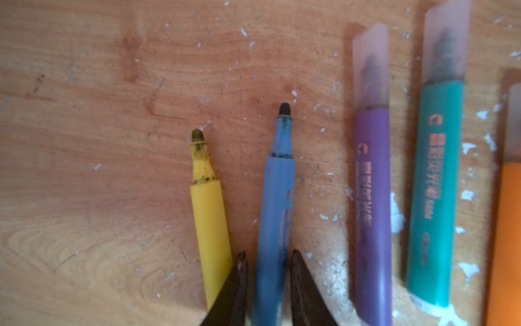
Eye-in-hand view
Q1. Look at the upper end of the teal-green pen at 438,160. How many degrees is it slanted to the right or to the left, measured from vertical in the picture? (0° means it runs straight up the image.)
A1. 4 deg right.

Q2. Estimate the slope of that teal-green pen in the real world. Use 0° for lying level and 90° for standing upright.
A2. 1 deg.

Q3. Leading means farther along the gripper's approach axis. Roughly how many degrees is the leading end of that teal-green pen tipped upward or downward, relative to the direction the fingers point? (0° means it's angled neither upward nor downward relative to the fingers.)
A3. 63 deg up.

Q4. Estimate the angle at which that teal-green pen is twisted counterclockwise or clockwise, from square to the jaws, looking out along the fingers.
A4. 6 deg CW.

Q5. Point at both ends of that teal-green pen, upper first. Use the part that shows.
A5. 449,0 and 426,312

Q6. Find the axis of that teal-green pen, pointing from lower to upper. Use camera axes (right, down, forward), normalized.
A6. x=0.09, y=-1.00, z=-0.02

